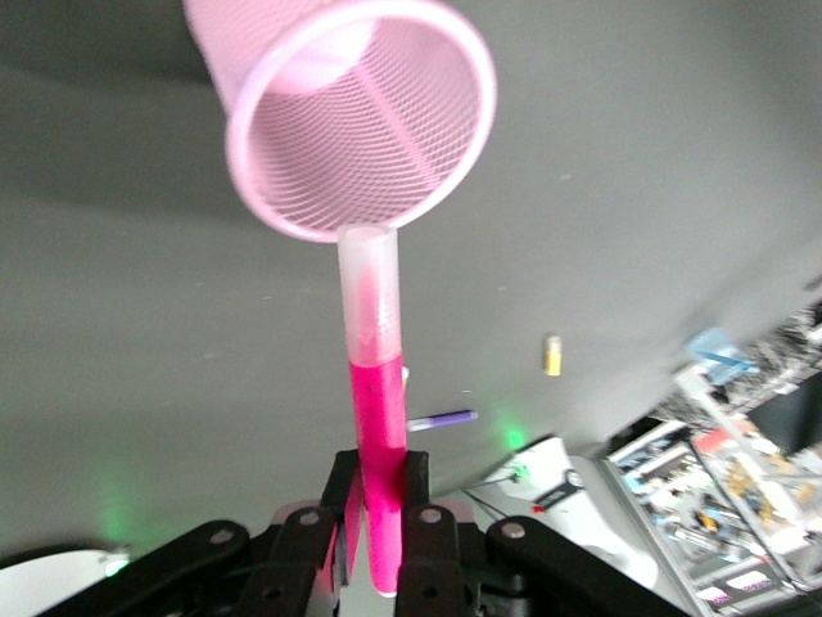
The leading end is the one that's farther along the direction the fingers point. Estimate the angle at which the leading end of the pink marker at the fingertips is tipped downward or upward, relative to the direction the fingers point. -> down by 73°
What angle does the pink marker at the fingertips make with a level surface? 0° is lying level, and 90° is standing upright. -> 32°
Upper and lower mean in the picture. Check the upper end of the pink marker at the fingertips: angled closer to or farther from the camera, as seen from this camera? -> closer
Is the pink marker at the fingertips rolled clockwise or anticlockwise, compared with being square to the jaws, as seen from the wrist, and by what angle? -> anticlockwise by 1°
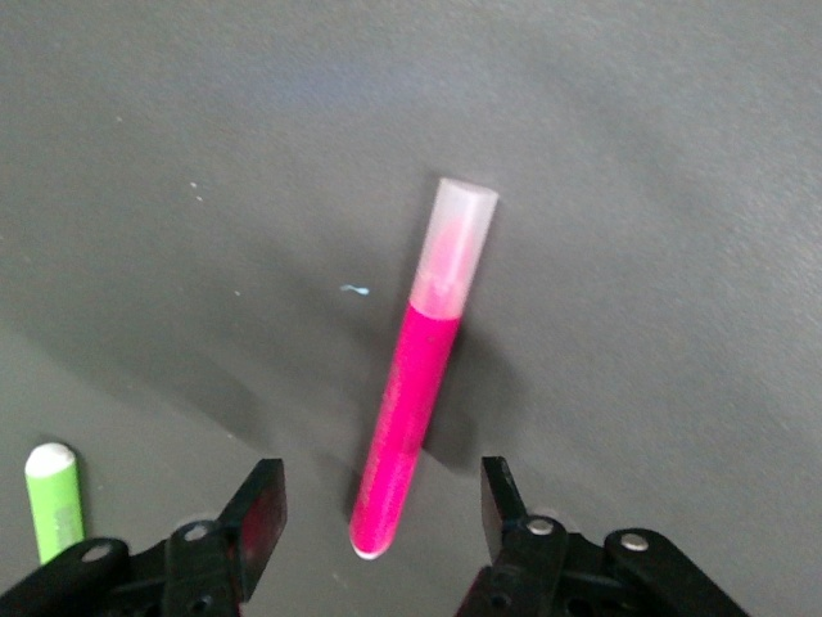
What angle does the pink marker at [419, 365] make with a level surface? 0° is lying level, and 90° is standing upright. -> 4°
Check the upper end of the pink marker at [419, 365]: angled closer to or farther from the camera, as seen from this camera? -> closer
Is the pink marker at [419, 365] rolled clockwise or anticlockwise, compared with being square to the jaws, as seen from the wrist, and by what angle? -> clockwise by 16°
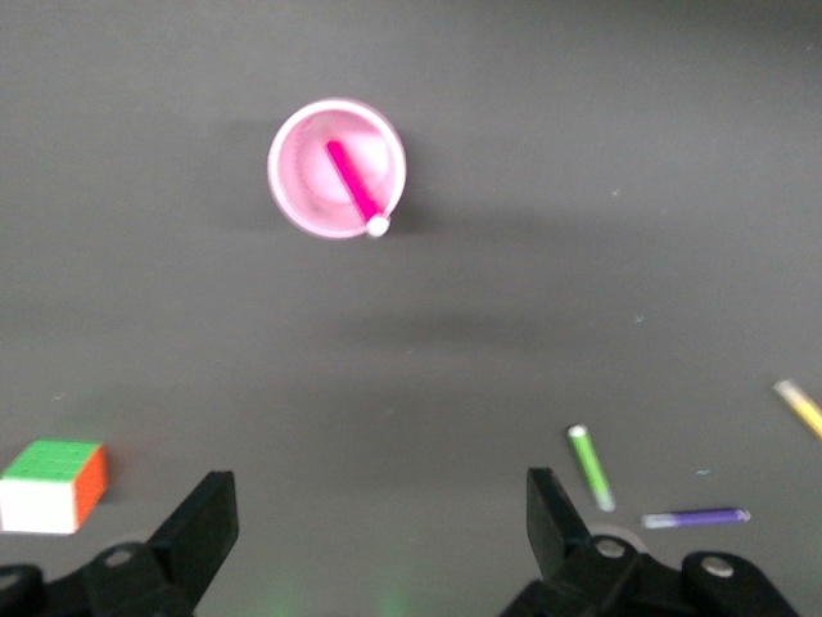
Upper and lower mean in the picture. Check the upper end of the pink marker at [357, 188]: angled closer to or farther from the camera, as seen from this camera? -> farther
